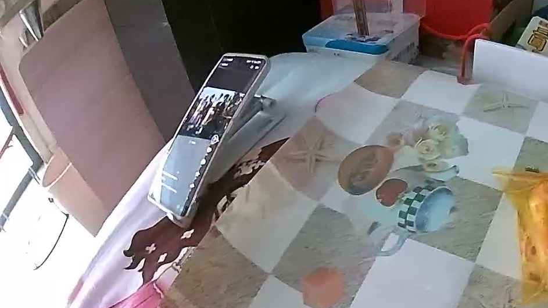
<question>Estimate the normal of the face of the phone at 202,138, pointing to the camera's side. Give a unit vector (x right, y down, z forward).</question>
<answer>x=-0.51, y=-0.43, z=-0.75</answer>
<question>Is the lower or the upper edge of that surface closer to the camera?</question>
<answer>the lower edge</answer>
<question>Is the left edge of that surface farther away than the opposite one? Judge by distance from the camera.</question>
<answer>yes</answer>
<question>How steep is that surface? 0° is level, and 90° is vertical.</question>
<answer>20°</answer>
